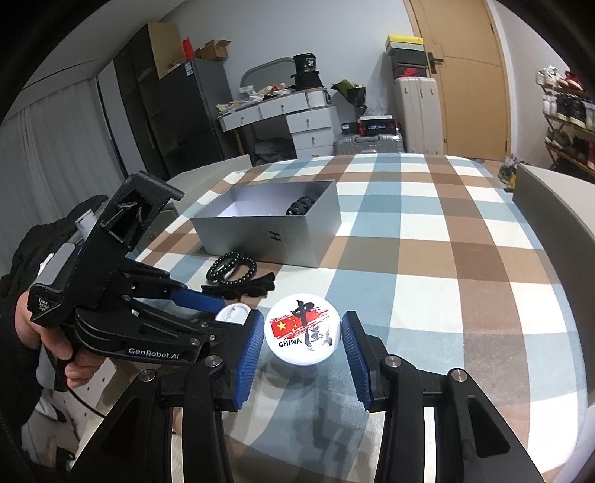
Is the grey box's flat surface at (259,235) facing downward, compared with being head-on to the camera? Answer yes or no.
Yes.

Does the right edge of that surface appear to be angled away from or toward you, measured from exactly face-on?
Toward.

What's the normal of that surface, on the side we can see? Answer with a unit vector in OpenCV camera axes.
(-0.41, 0.57, -0.71)

